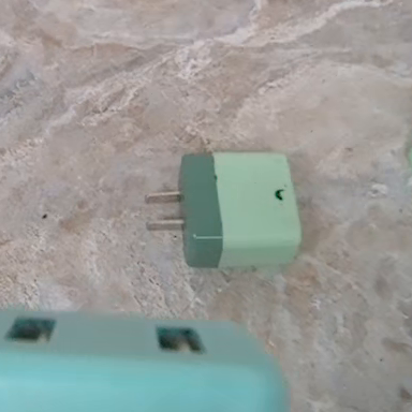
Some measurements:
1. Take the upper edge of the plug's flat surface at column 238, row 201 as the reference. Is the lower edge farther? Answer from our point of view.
No.
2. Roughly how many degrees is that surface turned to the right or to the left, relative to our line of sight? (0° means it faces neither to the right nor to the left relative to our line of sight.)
Right by 10 deg.
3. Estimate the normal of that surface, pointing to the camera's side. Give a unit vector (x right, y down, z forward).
x=0.11, y=-0.48, z=-0.87
